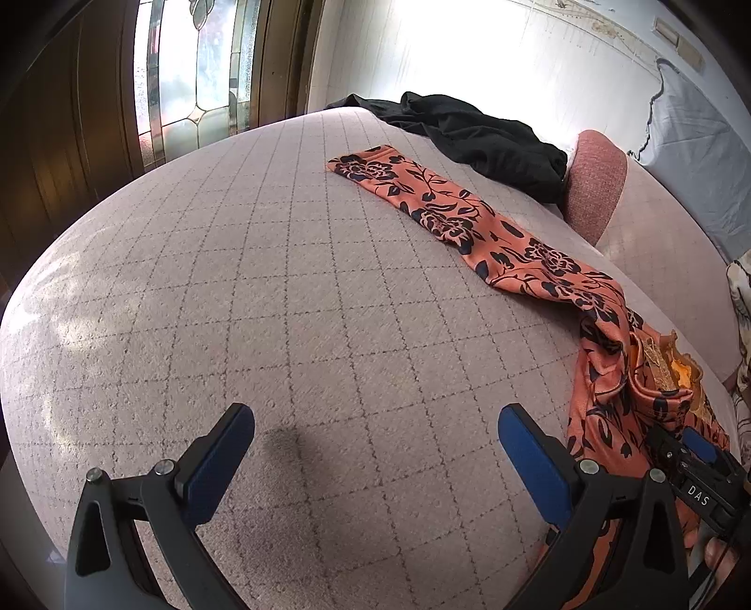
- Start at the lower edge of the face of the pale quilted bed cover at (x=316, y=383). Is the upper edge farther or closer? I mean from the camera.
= Farther.
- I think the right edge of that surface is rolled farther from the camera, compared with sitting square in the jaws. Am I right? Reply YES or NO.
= YES
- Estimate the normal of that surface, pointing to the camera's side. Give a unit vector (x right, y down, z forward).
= x=0.22, y=-0.66, z=-0.72
